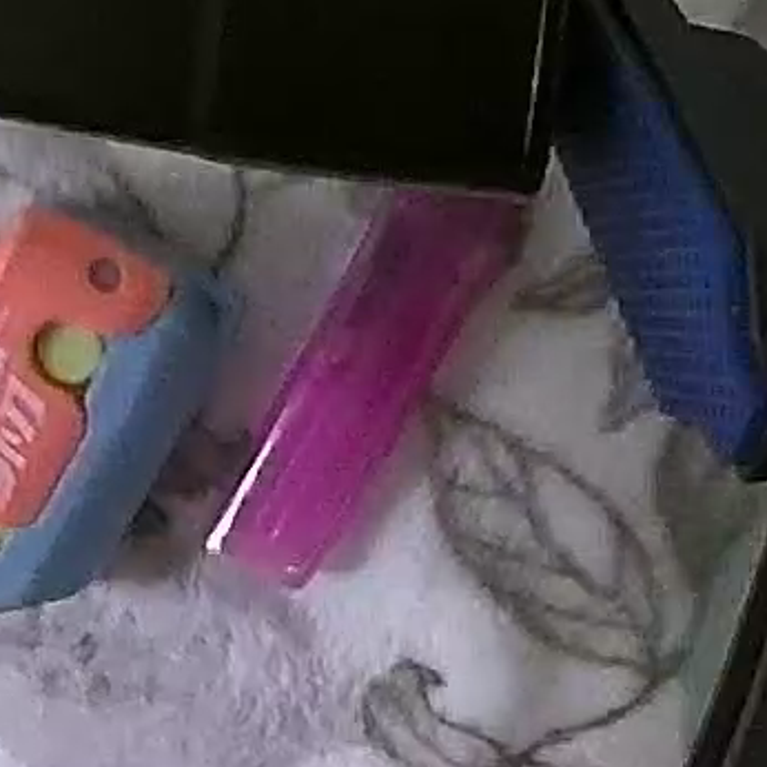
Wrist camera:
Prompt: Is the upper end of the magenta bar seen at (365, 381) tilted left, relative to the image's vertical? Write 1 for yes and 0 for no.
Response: 0

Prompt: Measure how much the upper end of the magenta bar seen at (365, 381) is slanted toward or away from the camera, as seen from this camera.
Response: Toward by 16 deg.

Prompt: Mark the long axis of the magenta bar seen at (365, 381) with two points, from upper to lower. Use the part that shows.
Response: (467, 178) and (254, 576)

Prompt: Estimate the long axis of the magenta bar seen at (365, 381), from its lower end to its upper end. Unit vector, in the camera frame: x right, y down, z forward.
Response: (0.42, -0.87, -0.26)

